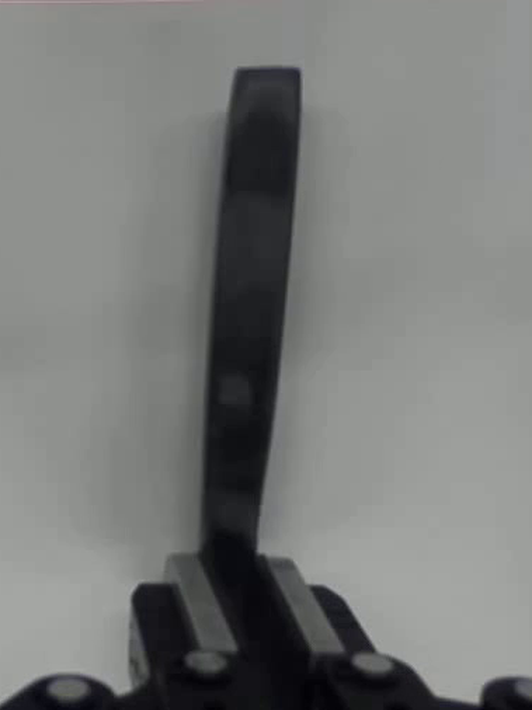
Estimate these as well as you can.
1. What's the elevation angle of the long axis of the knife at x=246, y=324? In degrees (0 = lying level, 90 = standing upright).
0°
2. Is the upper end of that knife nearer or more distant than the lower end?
nearer
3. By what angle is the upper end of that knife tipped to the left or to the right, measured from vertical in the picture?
5° to the right
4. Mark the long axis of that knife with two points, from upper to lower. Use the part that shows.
x=267, y=68 and x=228, y=556
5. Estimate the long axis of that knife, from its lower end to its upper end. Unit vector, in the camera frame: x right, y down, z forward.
(0.07, -0.98, -0.18)
